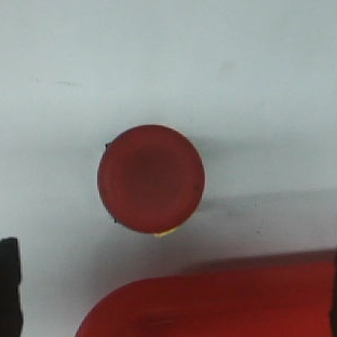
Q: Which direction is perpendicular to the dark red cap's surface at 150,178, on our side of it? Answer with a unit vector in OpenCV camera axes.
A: x=0.14, y=-0.05, z=-0.99
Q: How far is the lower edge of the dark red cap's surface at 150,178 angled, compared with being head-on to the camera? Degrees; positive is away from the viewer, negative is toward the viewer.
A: -2
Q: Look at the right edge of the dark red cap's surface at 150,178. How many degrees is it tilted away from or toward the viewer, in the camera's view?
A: Away by 6°
